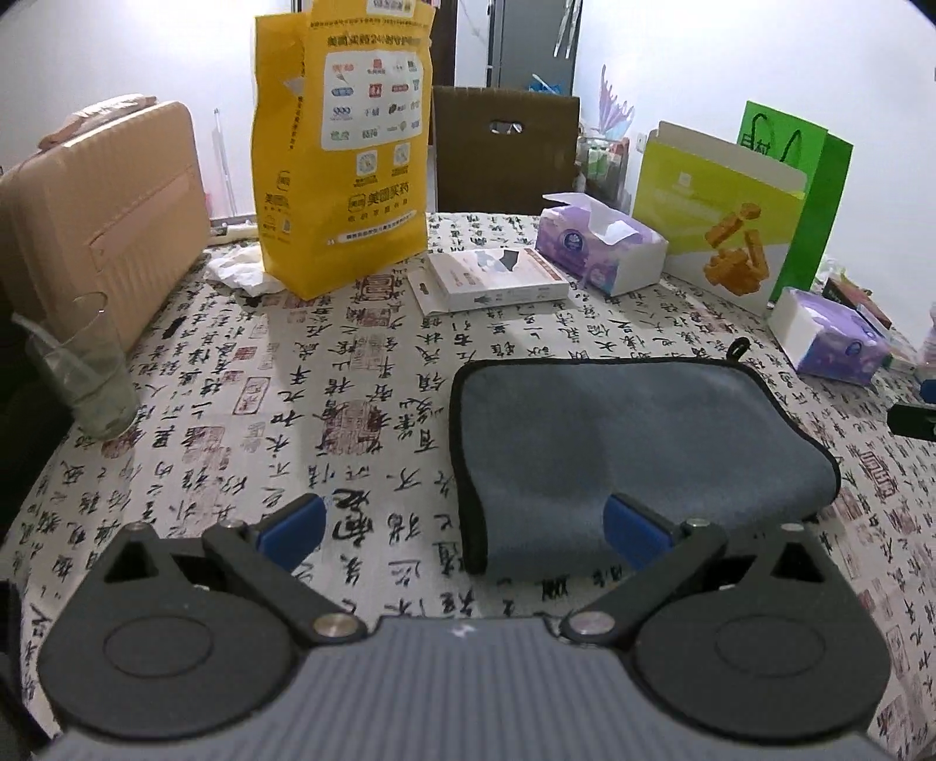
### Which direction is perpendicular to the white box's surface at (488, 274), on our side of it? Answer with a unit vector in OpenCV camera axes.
(0.05, -0.74, -0.67)

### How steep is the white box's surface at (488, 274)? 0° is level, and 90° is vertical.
0 degrees

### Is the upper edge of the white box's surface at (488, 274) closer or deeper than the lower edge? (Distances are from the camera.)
deeper

